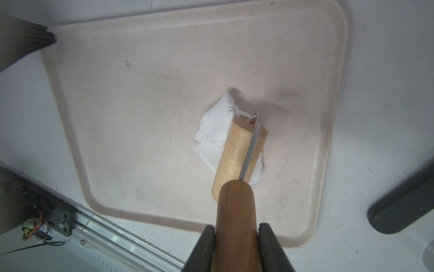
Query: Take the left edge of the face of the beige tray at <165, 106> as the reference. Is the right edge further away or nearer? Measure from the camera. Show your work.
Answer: Normal (right, down, forward): (-0.24, 0.25, -0.94)
Result: nearer
